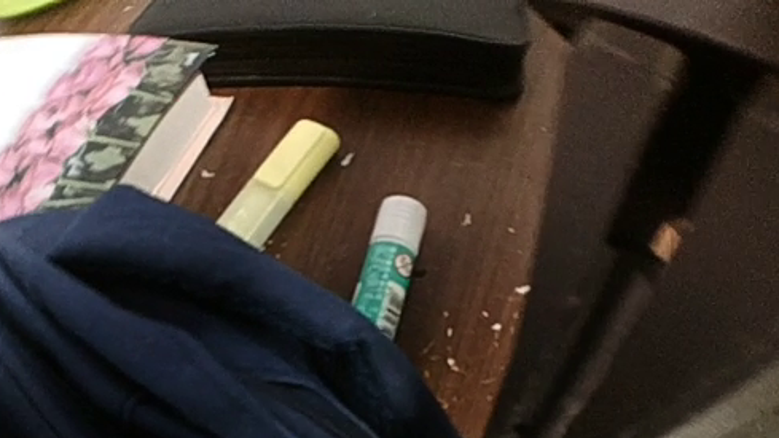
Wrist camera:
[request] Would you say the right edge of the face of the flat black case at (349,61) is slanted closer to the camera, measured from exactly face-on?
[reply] Yes.
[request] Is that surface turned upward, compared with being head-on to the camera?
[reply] No.
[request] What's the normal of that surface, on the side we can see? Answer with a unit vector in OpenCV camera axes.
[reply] [-0.09, 0.71, -0.70]
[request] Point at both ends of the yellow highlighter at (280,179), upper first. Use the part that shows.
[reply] (326,125) and (235,236)
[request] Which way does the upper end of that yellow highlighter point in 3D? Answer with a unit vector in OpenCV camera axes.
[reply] [0.52, -0.73, 0.45]
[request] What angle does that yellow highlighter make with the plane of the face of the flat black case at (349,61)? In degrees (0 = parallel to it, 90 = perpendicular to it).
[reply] 61 deg.
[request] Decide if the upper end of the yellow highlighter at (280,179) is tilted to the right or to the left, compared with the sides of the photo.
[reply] Right.
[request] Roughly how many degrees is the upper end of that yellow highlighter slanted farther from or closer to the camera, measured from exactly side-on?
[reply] Farther by 23 deg.
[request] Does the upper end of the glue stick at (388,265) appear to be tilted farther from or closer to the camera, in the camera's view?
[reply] Farther.
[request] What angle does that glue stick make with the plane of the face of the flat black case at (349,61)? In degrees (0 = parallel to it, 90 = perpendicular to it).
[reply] 78 deg.
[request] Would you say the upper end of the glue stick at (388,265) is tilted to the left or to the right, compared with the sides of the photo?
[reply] Right.
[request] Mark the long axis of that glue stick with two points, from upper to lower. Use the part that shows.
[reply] (408,196) and (369,334)
